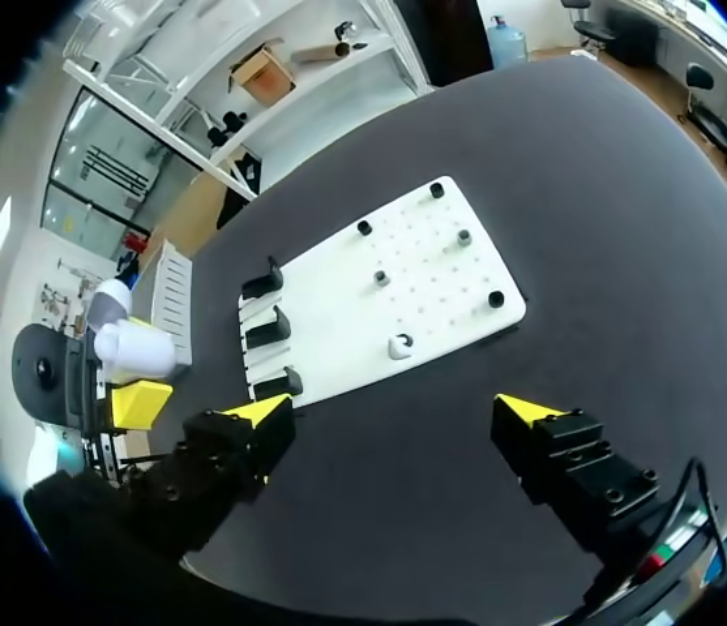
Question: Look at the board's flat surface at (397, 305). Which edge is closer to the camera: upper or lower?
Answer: lower

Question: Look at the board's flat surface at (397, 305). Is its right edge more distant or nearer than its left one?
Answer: nearer

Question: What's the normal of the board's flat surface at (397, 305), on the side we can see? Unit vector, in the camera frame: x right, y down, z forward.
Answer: x=-0.46, y=-0.23, z=-0.86

